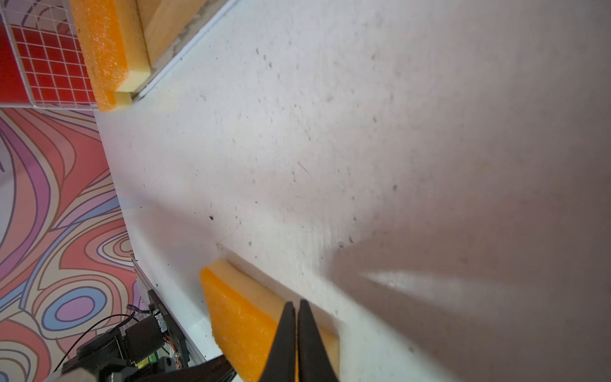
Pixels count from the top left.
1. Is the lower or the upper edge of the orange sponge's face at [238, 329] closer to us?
Upper
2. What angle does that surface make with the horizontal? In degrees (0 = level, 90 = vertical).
2°
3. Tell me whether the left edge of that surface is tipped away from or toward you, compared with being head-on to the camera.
Away
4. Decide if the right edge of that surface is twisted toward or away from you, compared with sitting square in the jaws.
Toward
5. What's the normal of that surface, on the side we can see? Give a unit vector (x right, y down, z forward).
(-0.63, 0.23, -0.74)
